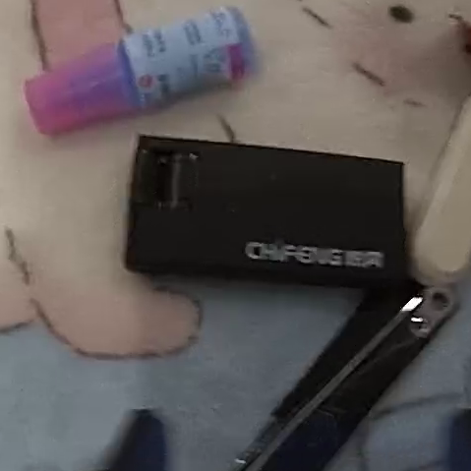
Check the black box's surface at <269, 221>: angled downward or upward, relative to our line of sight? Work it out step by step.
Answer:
Normal (right, down, forward): (0.09, -0.24, -0.97)
Result: Upward
